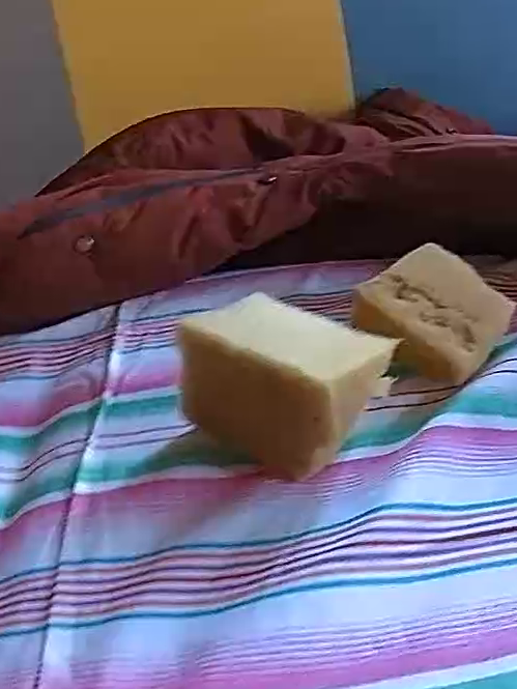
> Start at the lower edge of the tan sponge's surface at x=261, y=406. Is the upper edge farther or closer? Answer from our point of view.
Closer.
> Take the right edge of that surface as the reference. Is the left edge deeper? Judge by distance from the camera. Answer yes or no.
Yes.
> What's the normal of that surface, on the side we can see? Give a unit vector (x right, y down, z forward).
[-0.58, 0.45, -0.68]
